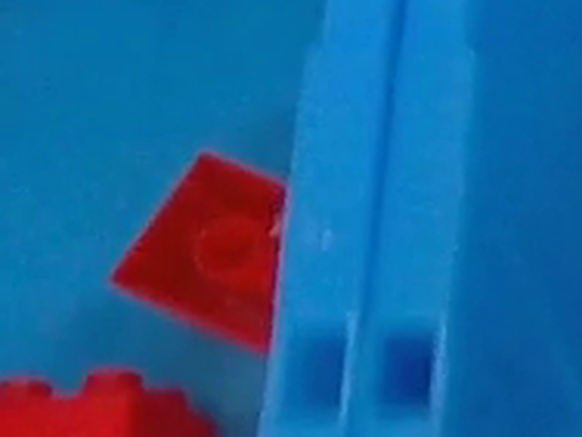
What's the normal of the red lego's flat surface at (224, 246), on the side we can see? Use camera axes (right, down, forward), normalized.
(-0.34, -0.20, -0.92)
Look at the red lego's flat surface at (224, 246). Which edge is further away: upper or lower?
The upper edge.
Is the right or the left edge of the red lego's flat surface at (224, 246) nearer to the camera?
The right edge.
